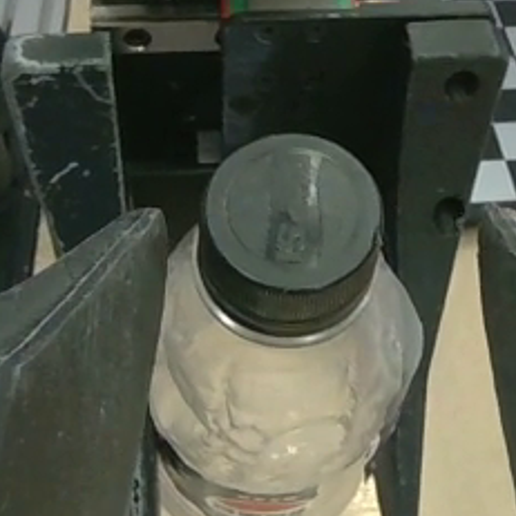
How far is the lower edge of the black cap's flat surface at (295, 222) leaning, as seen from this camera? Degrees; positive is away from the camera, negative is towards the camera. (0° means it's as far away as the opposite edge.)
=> -30
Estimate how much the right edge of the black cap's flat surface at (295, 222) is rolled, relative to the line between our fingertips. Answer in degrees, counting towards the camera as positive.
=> -5
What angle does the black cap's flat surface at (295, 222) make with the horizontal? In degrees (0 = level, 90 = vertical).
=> 6°
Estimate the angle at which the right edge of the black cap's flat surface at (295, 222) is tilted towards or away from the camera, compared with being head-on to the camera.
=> away from the camera by 4°
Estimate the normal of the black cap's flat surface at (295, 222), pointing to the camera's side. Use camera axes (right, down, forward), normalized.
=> [0.02, -0.46, -0.89]
